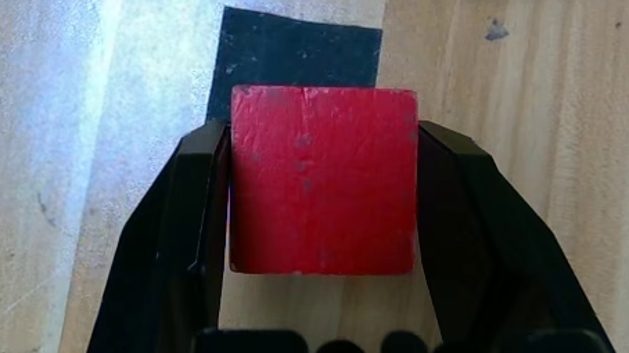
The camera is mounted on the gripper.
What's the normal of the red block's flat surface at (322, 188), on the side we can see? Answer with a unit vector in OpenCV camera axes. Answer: (0.09, 0.06, -0.99)
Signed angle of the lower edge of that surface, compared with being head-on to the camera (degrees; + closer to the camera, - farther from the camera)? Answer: -4
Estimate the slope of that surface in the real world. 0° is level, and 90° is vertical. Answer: 4 degrees
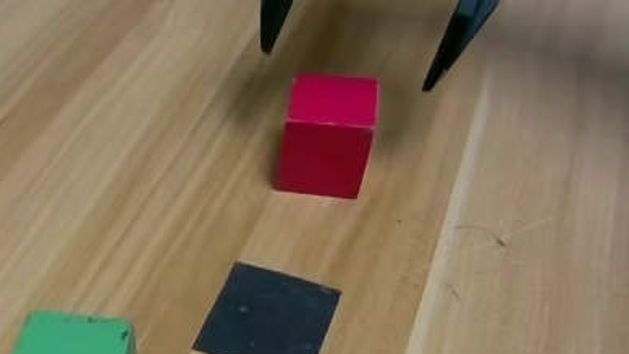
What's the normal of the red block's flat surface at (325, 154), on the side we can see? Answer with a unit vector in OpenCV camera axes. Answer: (-0.09, 0.56, -0.83)
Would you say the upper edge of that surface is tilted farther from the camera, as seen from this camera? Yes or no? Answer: no
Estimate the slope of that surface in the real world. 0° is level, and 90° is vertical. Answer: 87 degrees
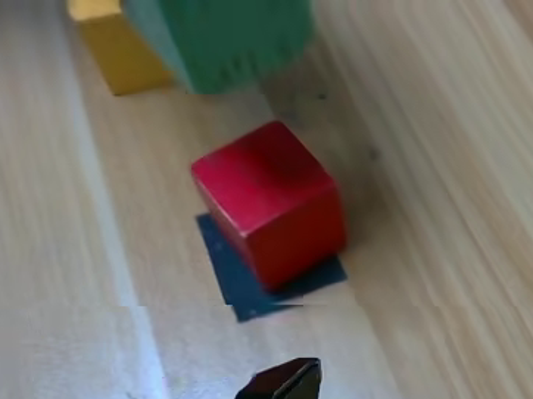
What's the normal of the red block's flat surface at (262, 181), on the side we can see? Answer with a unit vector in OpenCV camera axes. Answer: (-0.22, -0.60, -0.77)
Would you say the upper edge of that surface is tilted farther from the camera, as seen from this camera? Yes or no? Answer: yes
